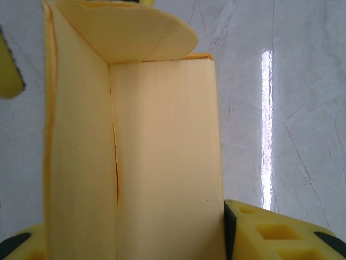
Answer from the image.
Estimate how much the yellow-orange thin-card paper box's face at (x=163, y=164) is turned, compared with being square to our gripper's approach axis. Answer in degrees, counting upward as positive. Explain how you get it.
Normal (right, down, forward): [0.07, -0.03, -1.00]
Fingers: [-0.02, -0.44, 0.90]
Result: 28
